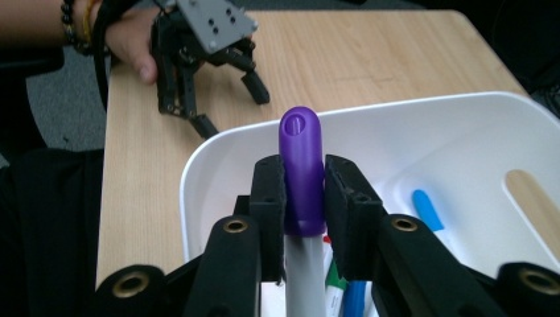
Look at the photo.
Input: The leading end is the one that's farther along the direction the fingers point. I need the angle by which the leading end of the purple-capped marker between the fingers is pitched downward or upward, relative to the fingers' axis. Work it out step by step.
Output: Ends: upper x=298, y=106; lower x=306, y=236
Axis, lower to upper (right, down, forward): (-0.04, -0.98, 0.21)
Fingers: (-0.01, -0.31, 0.95)
Result: up by 60°
